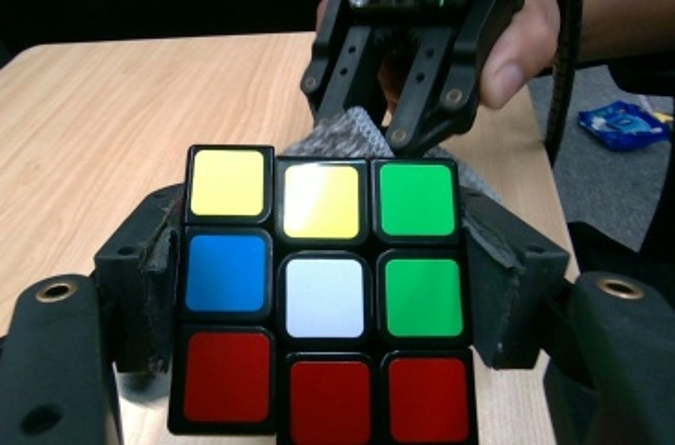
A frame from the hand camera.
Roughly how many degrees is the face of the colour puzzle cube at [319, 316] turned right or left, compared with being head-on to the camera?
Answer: Right by 5 degrees.
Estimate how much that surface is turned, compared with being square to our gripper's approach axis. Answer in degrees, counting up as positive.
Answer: 33
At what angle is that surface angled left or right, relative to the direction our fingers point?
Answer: 0 degrees.
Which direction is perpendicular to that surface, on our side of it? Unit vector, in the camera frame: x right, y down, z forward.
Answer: [0.13, -0.27, -0.95]
